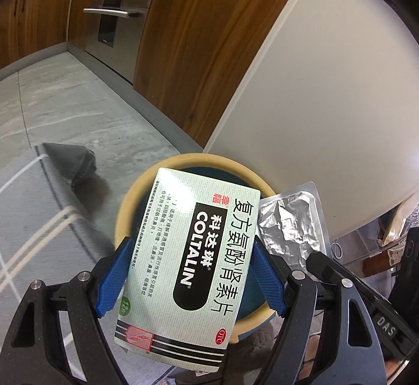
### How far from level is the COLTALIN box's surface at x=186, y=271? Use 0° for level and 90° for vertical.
17°

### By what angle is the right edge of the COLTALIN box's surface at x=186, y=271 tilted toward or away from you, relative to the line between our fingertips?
0°

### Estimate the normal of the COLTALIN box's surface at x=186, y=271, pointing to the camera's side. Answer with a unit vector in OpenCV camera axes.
x=0.10, y=-0.42, z=-0.90

